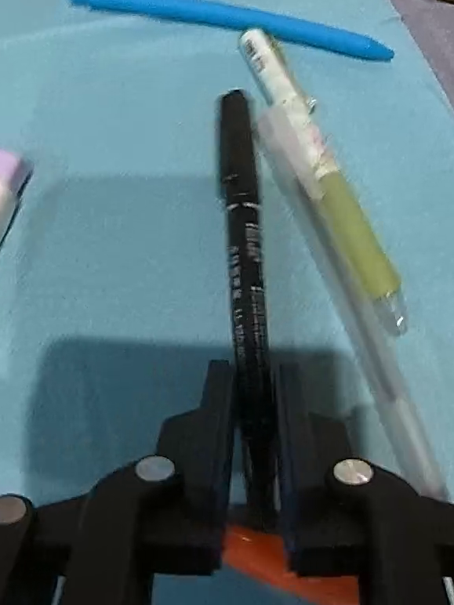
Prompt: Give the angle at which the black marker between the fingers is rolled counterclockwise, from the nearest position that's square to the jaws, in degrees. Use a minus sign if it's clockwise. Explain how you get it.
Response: Ends: upper column 234, row 90; lower column 264, row 522
Axis, lower to upper (right, down, forward): [-0.05, -0.94, 0.33]
Fingers: [0.06, -0.36, 0.93]
Result: 6

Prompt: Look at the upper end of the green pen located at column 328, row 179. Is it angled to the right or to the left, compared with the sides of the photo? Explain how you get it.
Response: Ends: upper column 251, row 28; lower column 398, row 334
Result: To the left

